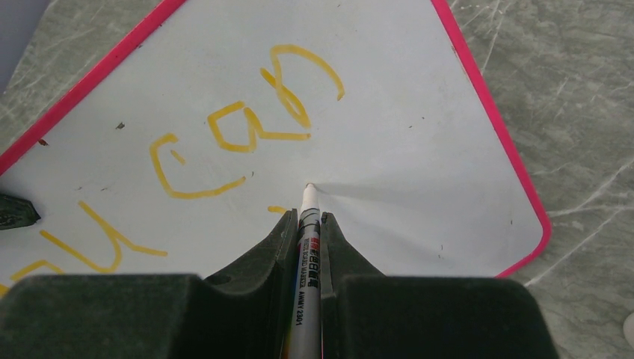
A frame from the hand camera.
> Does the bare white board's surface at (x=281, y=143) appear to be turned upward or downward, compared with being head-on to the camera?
Downward.
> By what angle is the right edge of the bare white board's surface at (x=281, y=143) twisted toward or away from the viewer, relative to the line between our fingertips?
9° away from the viewer.
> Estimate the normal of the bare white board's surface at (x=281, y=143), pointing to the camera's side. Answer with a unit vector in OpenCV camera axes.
(0.13, 0.44, -0.89)
